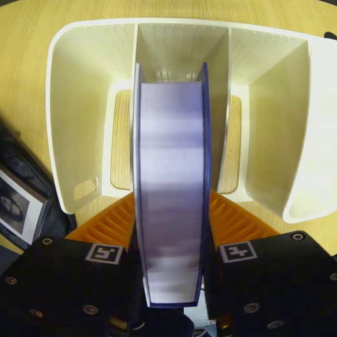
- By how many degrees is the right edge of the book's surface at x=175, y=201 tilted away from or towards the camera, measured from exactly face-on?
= 2° away
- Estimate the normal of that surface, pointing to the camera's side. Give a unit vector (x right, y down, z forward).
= [0.00, 0.07, -1.00]
